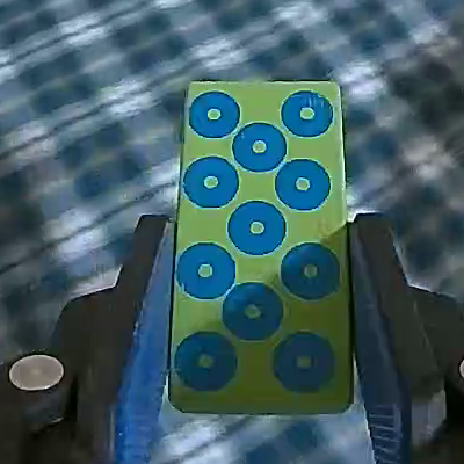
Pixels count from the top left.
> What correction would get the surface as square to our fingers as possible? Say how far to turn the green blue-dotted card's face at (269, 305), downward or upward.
Turn it 44° down
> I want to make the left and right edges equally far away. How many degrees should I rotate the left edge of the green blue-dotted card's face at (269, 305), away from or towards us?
Turn it 3° away from us
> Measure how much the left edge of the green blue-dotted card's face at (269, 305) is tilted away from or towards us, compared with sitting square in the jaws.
2° towards
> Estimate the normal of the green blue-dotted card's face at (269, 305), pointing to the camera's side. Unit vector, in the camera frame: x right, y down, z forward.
(0.01, -0.24, -0.97)
